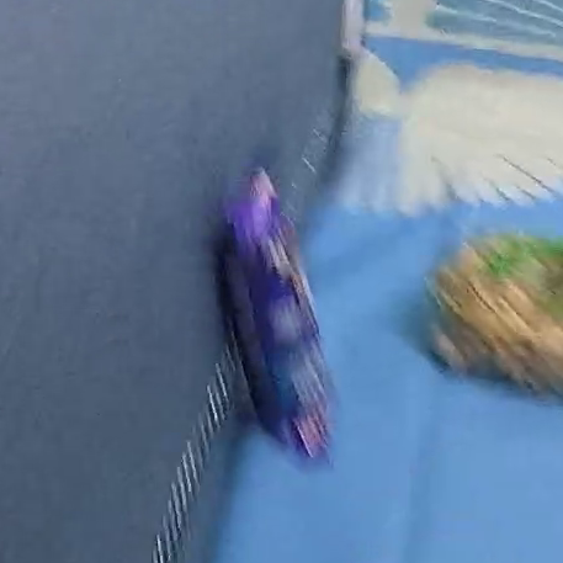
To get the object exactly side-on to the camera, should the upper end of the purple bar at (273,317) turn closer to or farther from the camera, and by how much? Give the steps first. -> Ends: upper (243,173); lower (305,461)
Axis, lower to upper (right, down, forward): x=-0.16, y=-0.76, z=-0.63
Result: turn it 43° farther from the camera
